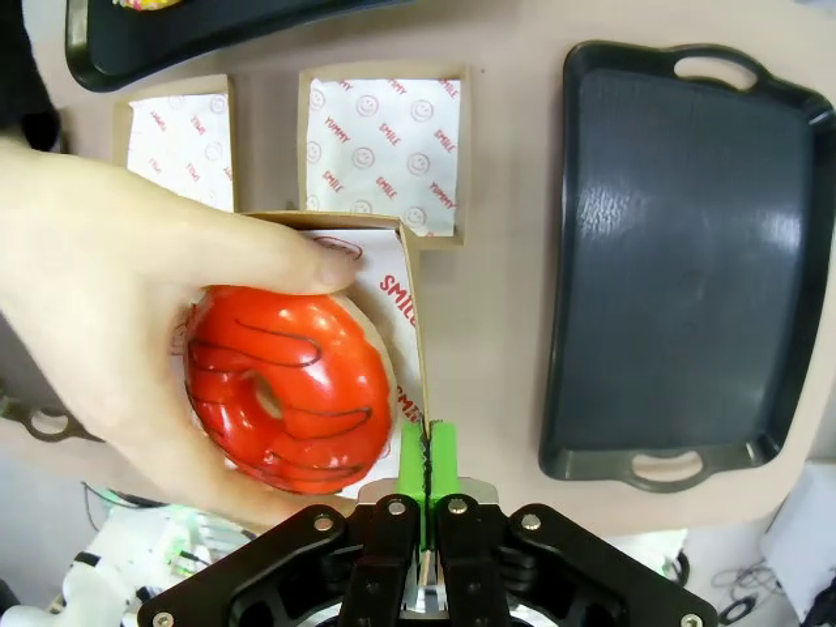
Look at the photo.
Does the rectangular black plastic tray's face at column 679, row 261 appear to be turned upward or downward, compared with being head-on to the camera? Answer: down
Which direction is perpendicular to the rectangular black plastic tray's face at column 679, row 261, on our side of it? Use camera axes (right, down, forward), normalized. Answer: (-0.08, 0.30, -0.95)
